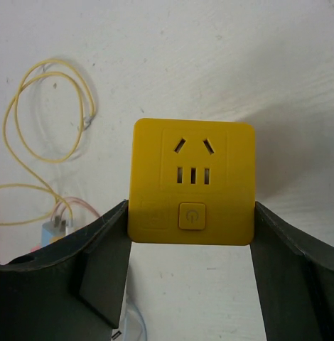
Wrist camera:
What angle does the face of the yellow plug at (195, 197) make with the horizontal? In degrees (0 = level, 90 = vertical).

41 degrees.

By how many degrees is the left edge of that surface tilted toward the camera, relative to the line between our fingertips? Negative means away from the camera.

4

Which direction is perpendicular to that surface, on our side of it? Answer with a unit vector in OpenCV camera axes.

x=-0.03, y=-0.07, z=-1.00

